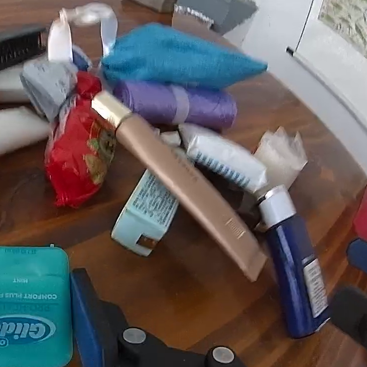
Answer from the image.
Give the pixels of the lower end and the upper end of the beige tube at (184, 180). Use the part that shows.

(263, 271) and (93, 98)

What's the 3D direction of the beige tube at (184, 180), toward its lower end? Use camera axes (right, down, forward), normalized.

(0.71, 0.68, -0.18)

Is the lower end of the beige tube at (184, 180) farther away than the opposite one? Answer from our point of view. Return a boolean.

false

